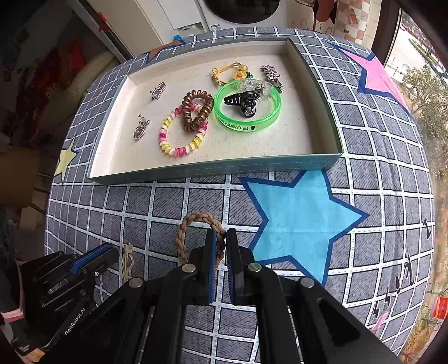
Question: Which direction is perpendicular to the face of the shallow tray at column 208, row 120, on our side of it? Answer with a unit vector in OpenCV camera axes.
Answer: [-0.22, -0.29, -0.93]

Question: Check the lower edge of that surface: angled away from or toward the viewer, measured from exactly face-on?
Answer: Toward the viewer.

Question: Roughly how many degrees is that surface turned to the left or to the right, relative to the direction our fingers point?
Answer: 16 degrees to the left.

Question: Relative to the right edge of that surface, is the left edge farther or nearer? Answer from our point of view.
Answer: Farther.

